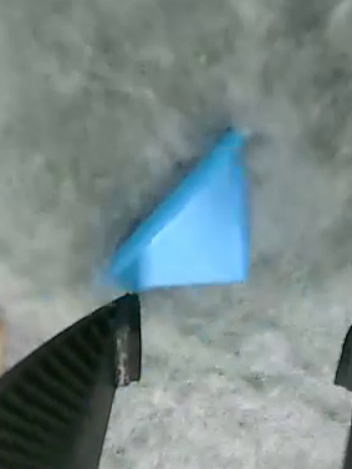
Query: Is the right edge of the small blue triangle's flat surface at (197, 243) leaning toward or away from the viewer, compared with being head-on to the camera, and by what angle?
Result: Toward by 2 deg
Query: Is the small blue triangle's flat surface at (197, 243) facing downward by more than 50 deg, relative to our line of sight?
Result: No
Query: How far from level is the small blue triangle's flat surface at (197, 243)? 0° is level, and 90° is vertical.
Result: 3 deg
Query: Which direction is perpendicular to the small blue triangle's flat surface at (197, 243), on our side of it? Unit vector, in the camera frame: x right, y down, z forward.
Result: (-0.06, 0.42, -0.91)
